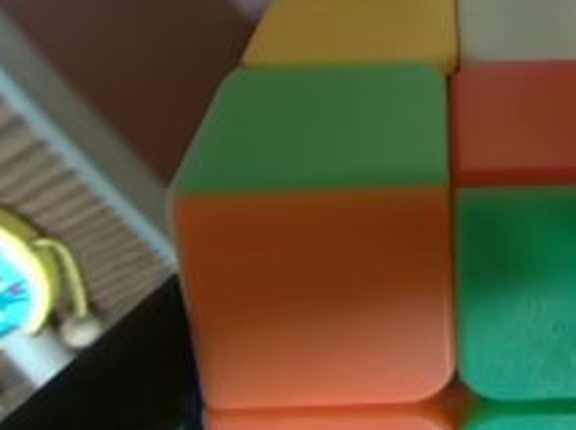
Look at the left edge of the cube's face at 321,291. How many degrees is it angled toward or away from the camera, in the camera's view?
7° away
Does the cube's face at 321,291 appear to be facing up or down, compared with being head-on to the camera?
down
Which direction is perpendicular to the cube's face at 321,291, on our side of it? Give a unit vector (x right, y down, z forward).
[-0.14, 0.54, -0.83]
